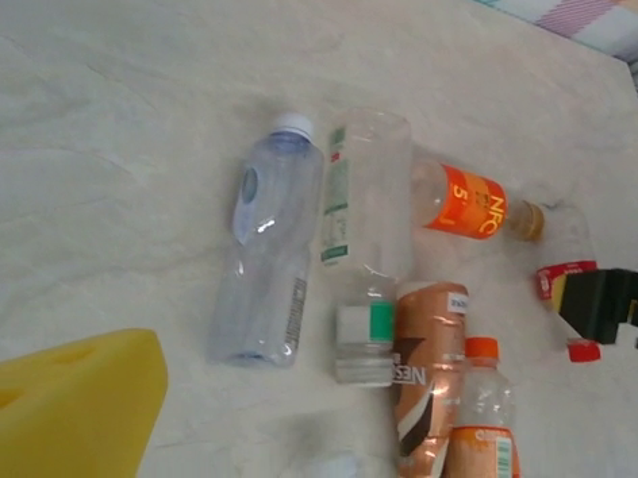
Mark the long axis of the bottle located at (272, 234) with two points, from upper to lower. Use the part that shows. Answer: (292, 113) and (250, 364)
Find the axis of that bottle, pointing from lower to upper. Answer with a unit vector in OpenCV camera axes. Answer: [0.09, -0.93, 0.36]
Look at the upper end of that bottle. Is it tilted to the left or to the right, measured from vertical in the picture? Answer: to the right
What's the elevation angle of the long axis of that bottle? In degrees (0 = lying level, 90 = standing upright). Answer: 2°
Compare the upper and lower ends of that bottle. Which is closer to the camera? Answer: the lower end
